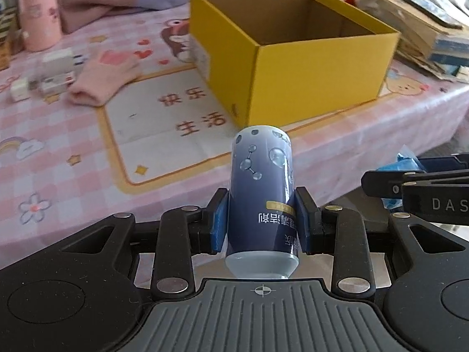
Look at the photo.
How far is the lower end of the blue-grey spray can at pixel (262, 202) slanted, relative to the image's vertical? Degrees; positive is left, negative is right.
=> 1
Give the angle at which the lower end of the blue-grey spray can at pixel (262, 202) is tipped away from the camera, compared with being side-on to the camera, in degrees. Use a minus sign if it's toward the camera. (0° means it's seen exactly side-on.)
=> -23
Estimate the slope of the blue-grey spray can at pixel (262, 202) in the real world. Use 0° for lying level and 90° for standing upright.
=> 14°
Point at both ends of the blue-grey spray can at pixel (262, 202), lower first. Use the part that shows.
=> (261, 279) and (263, 125)
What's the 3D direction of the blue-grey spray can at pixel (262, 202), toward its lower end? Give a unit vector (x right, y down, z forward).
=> [-0.06, 0.89, -0.45]
